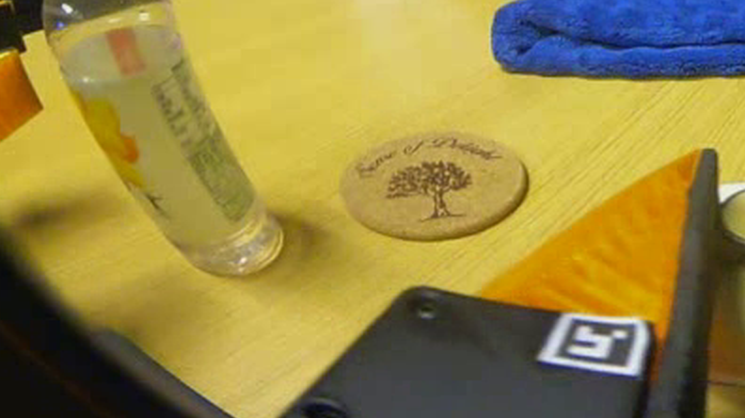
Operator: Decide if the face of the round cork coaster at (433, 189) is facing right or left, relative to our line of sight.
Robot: left
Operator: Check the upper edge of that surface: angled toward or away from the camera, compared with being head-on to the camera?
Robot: away from the camera
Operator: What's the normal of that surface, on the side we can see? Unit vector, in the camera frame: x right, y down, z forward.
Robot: x=-0.29, y=-0.75, z=-0.59
